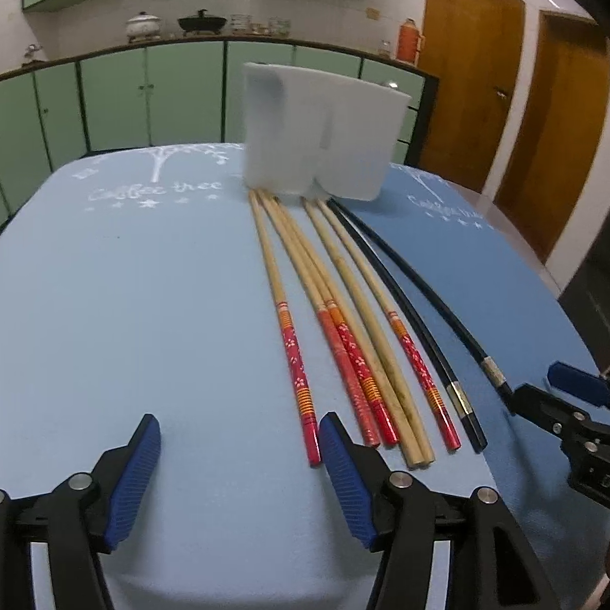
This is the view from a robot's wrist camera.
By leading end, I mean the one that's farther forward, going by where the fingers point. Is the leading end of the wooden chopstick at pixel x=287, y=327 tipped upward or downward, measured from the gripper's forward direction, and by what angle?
Up by 36°
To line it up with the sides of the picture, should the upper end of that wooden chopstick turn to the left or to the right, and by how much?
Turn it right by 14°
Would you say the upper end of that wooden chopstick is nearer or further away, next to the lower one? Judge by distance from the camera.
Further away
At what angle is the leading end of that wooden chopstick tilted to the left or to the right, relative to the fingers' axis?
Left by 6°
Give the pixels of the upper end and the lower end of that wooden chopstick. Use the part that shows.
x=250, y=191 and x=317, y=465
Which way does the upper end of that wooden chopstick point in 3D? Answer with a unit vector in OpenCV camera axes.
[-0.22, -0.71, 0.67]
